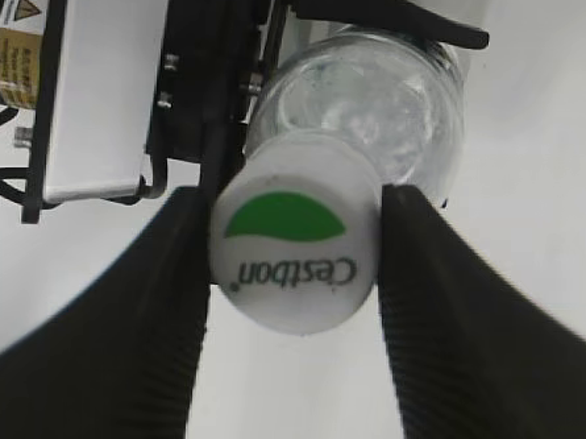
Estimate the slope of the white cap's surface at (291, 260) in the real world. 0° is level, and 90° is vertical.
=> 2 deg
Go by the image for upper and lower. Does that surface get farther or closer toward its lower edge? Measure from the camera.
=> farther
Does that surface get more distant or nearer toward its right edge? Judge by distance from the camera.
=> nearer
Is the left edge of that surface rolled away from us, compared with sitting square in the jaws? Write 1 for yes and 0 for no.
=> 1
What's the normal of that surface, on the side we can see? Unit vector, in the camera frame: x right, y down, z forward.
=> [-0.22, 0.36, -0.91]
